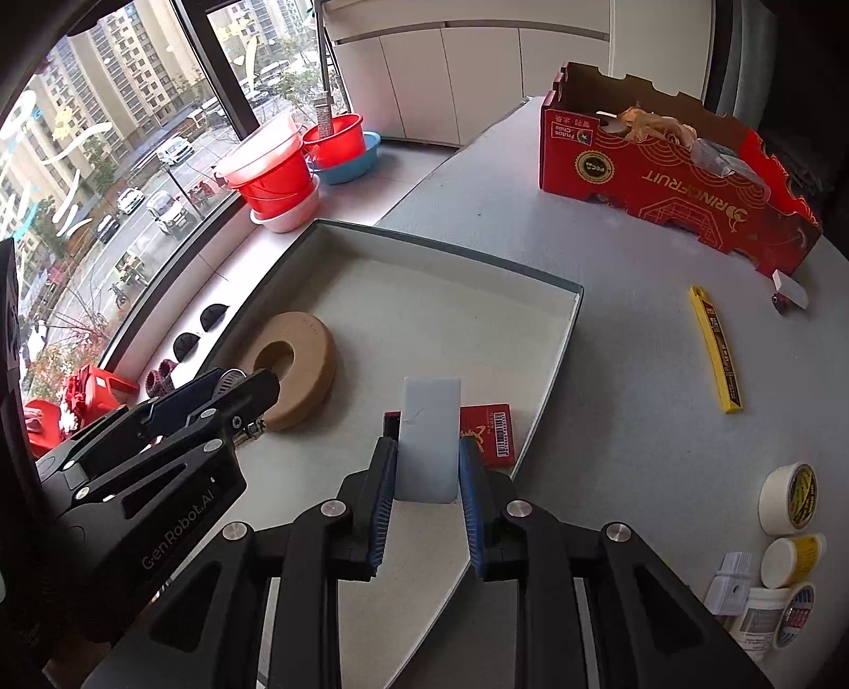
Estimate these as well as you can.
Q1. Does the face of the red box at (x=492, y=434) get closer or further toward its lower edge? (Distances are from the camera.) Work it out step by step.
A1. Normal (right, down, forward): [-0.12, -0.49, -0.86]
Result: Closer

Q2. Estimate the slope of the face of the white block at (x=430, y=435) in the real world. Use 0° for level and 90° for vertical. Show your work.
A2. Normal (right, down, forward): [-0.07, -0.46, -0.89]
Up: [-0.15, -0.49, -0.86]
Result: 5 deg

